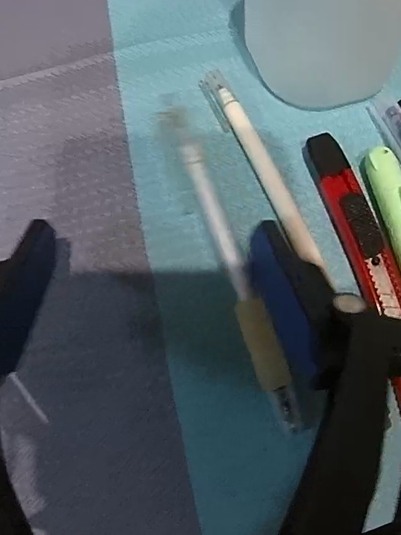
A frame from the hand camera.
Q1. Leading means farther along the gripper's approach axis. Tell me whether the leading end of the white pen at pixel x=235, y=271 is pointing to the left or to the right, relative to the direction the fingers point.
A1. Left.

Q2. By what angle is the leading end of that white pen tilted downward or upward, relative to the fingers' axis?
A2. Up by 37°.

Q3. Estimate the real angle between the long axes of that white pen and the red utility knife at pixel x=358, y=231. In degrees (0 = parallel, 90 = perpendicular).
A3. 3°.

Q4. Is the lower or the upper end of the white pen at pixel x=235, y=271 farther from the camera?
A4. Upper.

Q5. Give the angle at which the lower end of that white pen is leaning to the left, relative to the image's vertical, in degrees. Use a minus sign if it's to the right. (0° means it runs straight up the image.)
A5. -20

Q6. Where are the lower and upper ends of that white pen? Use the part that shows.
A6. x=293, y=431 and x=173, y=107

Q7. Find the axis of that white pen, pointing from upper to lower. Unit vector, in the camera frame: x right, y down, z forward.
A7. x=0.31, y=0.92, z=-0.25

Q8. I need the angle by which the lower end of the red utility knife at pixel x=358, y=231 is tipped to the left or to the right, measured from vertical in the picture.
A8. Right by 24°.

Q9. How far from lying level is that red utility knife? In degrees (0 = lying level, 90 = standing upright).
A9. 2°.

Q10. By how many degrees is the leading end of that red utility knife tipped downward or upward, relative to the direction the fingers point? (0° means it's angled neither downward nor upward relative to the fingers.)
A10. Up by 40°.

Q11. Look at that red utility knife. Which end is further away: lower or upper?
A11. Upper.

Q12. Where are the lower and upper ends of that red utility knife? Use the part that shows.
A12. x=397, y=328 and x=312, y=136

